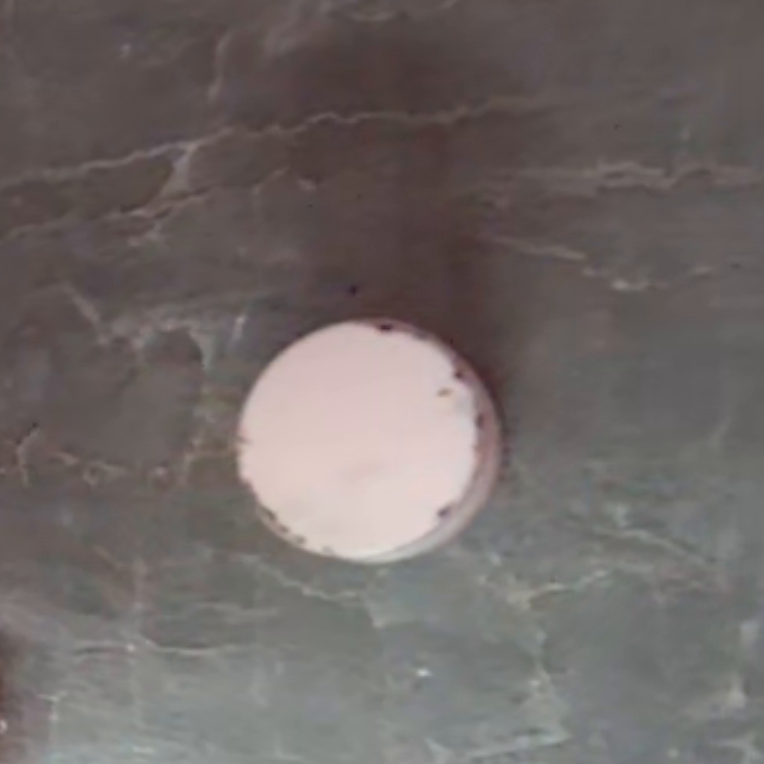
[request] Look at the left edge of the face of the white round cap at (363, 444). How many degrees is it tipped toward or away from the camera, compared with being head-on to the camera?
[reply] away by 6°
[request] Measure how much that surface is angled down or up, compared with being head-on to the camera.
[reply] up by 2°
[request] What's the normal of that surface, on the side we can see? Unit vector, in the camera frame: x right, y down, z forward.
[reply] x=-0.09, y=-0.06, z=-0.99
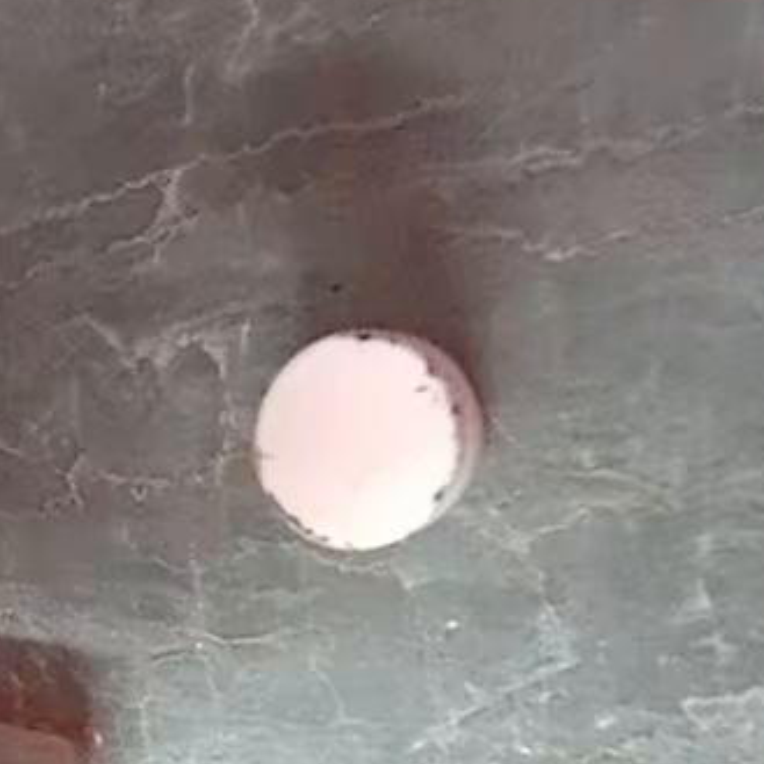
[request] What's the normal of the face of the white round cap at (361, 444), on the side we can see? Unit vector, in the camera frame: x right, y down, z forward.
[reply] x=-0.11, y=-0.01, z=-0.99
